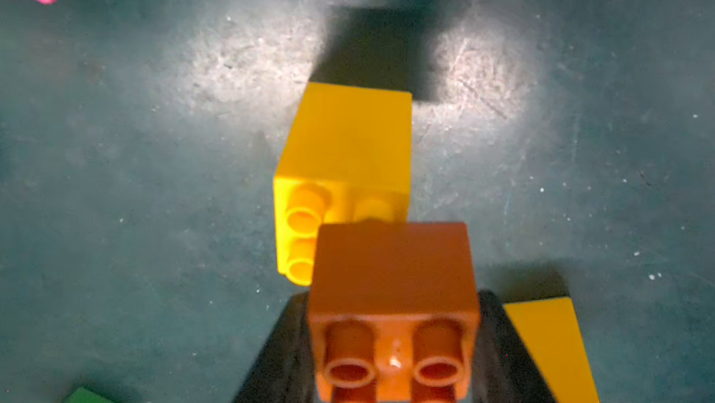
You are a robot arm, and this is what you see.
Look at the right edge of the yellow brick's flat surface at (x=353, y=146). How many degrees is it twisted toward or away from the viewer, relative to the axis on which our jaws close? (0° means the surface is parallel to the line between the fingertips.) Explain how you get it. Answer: Normal (right, down, forward): [0.02, -0.69, -0.72]
Line between the fingertips: [1.00, 0.02, -0.05]
Result: 2 degrees away
